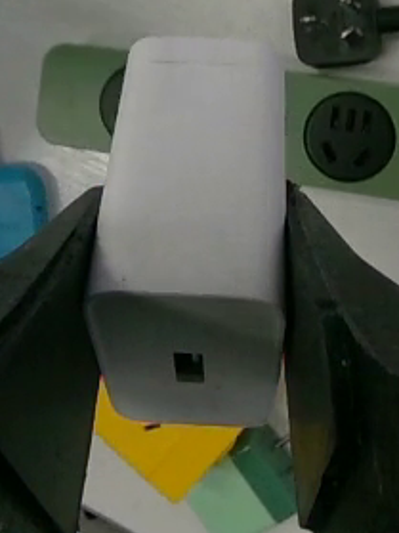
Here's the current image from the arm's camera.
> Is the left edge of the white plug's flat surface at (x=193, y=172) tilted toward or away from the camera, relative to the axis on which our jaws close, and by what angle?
1 degree toward
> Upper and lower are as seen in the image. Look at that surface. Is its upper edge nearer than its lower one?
No
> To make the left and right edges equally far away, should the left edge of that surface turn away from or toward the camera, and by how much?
Turn it 1 degree toward the camera
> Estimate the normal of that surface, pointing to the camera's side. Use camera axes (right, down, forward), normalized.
(-0.01, -0.49, -0.87)
